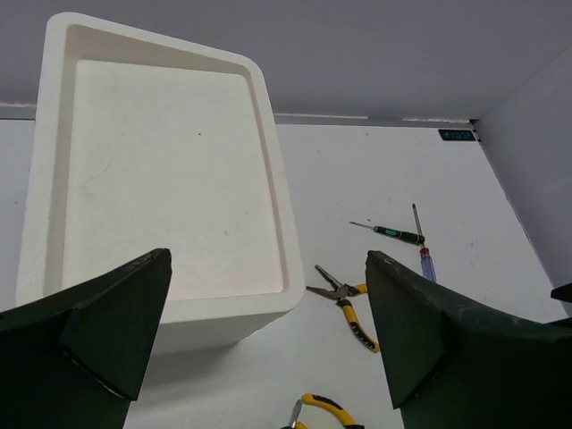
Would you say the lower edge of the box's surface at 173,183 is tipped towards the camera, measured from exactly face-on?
yes
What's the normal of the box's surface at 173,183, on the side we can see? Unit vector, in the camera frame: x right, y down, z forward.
(0.33, -0.43, -0.84)
